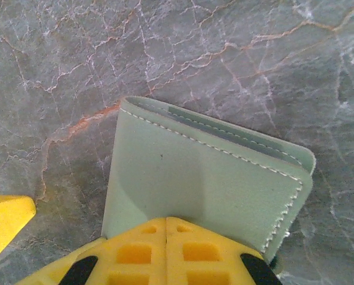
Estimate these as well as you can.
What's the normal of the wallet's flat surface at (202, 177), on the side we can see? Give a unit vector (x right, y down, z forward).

(-0.43, 0.14, -0.89)

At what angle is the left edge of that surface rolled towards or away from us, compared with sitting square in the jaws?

28° away

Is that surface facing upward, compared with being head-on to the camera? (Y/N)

N

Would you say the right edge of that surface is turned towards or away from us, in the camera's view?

towards

